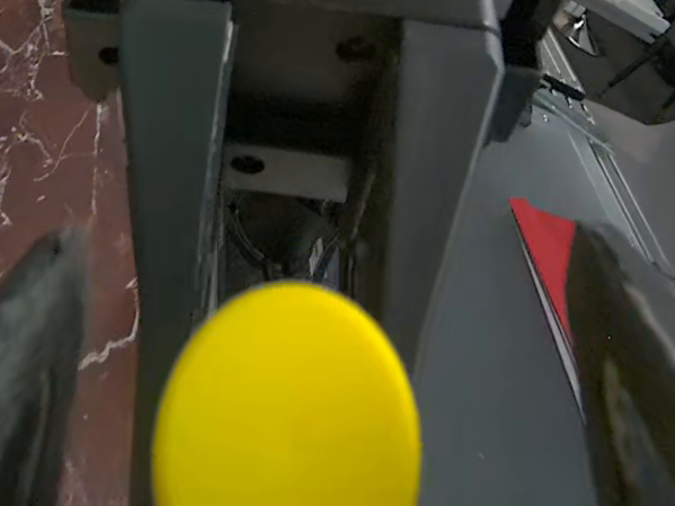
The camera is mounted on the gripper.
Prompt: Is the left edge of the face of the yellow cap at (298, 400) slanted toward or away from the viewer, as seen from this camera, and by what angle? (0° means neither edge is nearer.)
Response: 2 degrees toward the viewer.

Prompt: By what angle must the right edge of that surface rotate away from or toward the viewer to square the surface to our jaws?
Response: Turn it 4 degrees toward the viewer.

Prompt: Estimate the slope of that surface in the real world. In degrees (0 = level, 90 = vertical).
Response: 44 degrees.

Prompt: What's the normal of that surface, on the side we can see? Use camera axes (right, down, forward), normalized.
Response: [0.08, -0.10, -0.99]

